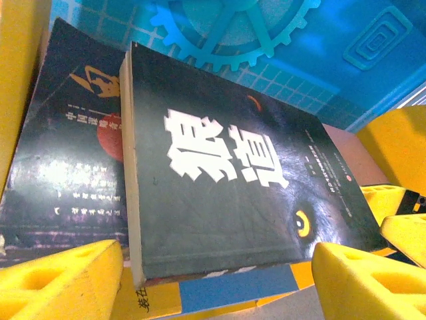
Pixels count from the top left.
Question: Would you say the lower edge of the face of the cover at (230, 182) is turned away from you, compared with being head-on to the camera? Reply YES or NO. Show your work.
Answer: Normal (right, down, forward): [0.53, -0.52, -0.67]
Result: NO

